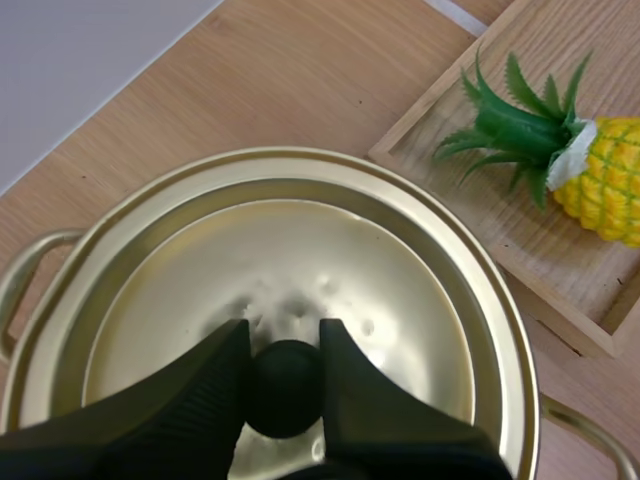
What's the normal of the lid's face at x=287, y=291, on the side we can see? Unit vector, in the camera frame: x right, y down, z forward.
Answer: [0.02, -0.18, -0.98]
